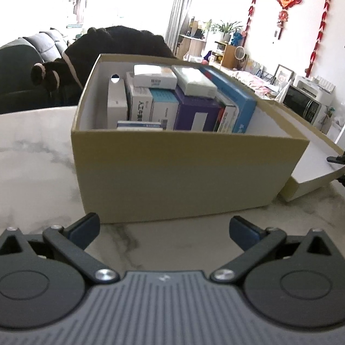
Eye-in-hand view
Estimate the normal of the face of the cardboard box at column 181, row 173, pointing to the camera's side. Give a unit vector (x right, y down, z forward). x=0.23, y=0.69, z=-0.69
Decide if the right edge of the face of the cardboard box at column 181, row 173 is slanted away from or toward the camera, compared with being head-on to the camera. Away
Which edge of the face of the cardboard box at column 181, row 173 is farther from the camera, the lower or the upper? The lower edge
